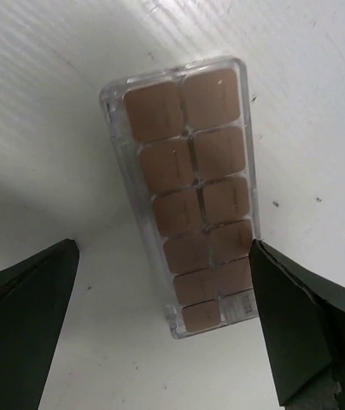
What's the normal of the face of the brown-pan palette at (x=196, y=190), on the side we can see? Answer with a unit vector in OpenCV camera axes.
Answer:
x=0.15, y=0.47, z=-0.87
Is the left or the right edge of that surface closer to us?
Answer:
Left.
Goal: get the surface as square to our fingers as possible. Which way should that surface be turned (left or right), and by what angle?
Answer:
Turn it 10° left.
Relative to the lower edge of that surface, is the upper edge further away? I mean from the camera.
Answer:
No.
